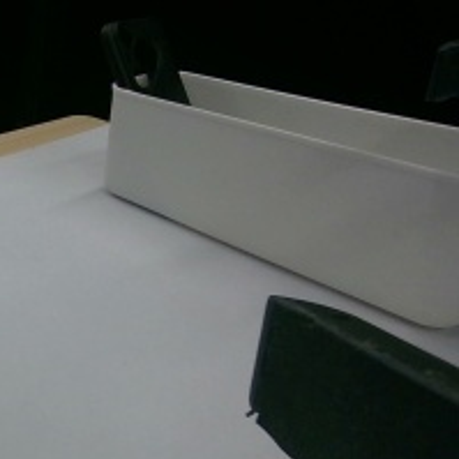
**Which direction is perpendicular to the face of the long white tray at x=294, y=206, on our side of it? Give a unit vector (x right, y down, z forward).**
(-0.43, 0.34, -0.84)

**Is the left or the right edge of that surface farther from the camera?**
The left edge.

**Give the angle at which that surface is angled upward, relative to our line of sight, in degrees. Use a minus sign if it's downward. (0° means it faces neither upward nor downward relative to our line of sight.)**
-19

